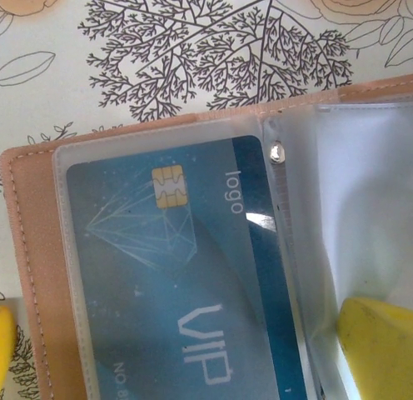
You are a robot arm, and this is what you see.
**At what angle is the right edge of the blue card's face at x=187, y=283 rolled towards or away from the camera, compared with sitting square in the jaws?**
0°

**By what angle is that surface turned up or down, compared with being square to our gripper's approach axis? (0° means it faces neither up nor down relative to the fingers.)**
30° up

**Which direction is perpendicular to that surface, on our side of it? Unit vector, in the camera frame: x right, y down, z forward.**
(0.10, -0.07, -0.99)

